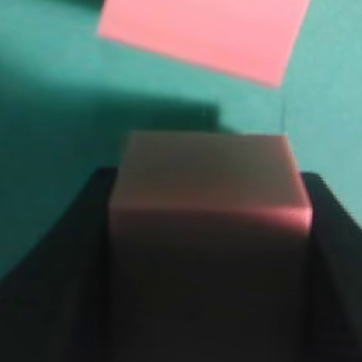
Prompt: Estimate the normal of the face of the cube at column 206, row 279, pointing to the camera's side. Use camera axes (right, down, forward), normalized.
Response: x=-0.02, y=0.49, z=-0.87

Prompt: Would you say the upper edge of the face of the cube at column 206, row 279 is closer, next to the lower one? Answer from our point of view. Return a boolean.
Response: true

